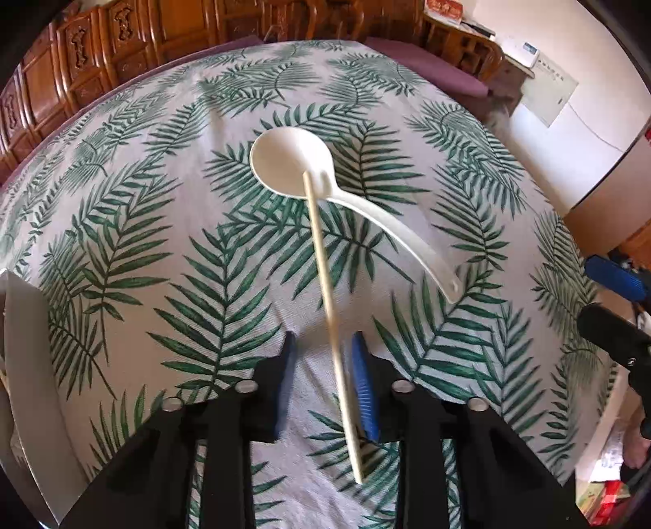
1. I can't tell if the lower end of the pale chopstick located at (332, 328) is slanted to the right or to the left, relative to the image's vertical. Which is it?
Right
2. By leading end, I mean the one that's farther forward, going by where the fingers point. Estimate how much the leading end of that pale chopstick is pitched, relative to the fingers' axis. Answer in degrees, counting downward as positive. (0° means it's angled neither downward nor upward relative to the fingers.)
-55
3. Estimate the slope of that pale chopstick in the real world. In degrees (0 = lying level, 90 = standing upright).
2 degrees
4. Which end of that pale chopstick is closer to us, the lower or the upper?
Lower
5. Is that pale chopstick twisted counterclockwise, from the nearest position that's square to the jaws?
Yep
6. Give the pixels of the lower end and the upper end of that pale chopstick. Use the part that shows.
(358, 483) and (306, 171)
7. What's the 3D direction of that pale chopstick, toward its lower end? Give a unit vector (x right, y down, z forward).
x=0.15, y=0.91, z=-0.38
